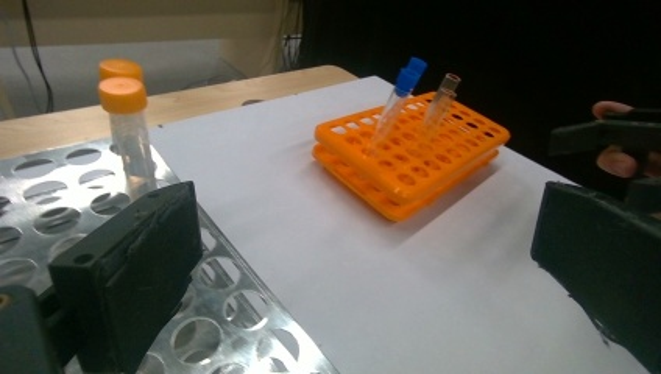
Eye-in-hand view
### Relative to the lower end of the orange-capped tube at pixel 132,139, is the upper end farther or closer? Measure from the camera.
Closer

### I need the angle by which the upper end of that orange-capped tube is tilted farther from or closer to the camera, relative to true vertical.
1 degree farther

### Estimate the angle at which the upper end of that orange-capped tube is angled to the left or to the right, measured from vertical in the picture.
13 degrees left

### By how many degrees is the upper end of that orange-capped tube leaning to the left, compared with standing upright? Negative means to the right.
1

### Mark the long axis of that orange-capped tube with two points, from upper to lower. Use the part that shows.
118,78 and 145,197

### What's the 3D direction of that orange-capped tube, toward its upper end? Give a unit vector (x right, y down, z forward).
x=0.18, y=-0.76, z=-0.63

